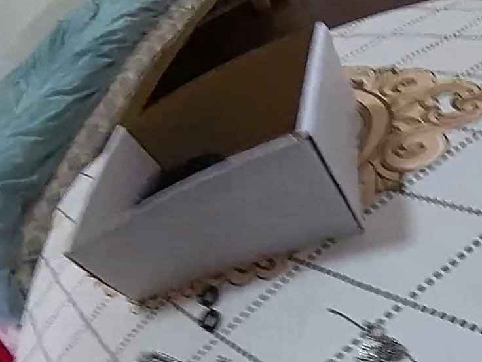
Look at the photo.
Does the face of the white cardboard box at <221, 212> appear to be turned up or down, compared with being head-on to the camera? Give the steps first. Normal (right, down, forward): x=-0.13, y=0.71, z=-0.70
Result: down
